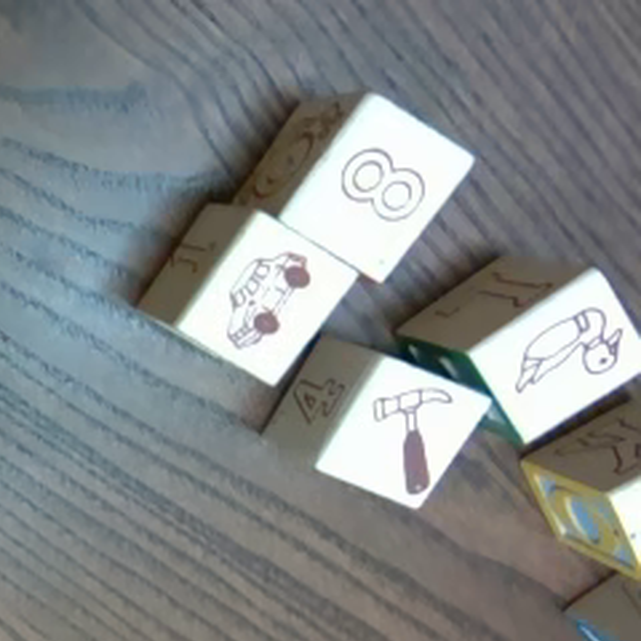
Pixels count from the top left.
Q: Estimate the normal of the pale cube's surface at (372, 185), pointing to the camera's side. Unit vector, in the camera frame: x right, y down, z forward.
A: (0.48, 0.15, -0.87)
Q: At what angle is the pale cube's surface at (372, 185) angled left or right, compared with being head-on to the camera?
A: 31 degrees right
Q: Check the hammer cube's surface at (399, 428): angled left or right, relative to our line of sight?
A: right
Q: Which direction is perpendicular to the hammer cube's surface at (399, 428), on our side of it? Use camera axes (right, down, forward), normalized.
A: (0.44, 0.17, -0.88)
